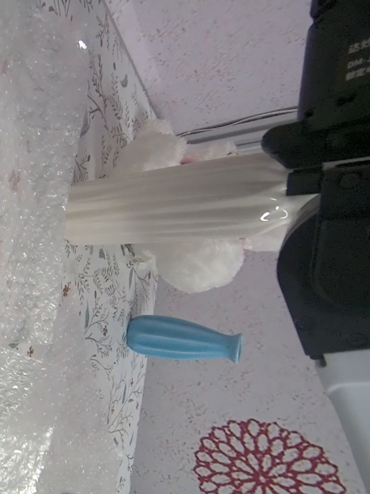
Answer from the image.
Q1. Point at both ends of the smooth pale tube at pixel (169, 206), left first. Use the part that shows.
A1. (65, 220) and (313, 186)

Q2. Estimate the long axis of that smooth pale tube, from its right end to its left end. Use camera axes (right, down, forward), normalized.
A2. [-0.99, 0.02, 0.14]

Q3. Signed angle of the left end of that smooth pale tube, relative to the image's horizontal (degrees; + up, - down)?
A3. -8

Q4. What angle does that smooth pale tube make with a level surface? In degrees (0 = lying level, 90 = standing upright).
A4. 86°

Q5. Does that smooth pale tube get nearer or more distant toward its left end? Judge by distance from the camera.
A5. More distant

